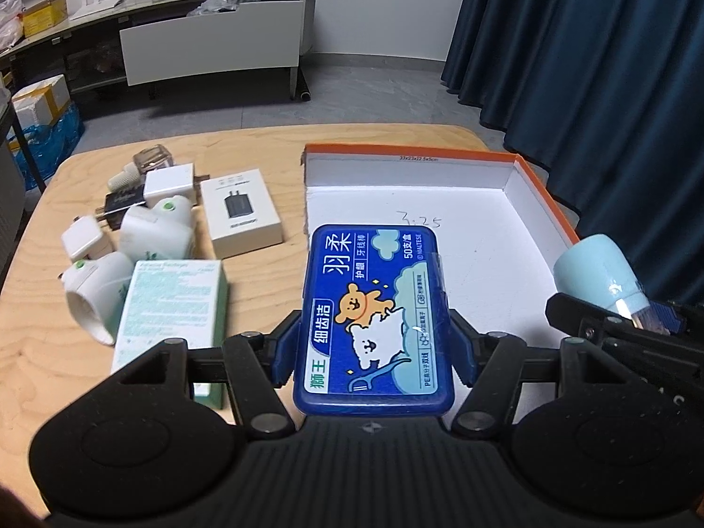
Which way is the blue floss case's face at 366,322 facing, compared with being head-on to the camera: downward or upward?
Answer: upward
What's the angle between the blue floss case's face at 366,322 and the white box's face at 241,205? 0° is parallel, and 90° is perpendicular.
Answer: 9°
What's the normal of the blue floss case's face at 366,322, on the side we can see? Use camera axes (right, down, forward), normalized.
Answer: [-0.04, -0.57, -0.82]
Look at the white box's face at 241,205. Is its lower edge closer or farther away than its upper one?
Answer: closer
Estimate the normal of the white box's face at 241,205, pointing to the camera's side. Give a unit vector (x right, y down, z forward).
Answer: [0.11, -0.60, -0.79]
